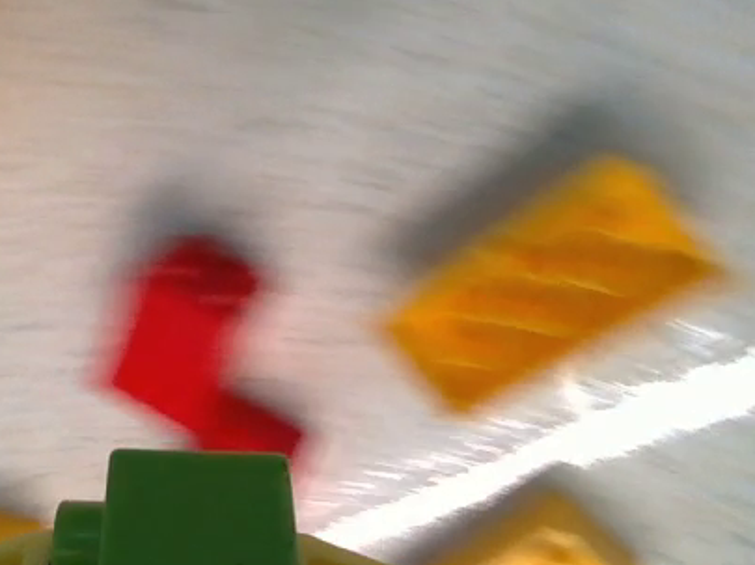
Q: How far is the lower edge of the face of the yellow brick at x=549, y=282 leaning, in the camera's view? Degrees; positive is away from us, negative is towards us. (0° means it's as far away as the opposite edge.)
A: 20
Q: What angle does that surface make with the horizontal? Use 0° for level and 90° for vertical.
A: 3 deg
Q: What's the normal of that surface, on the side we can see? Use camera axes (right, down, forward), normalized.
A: x=-0.19, y=0.33, z=-0.92
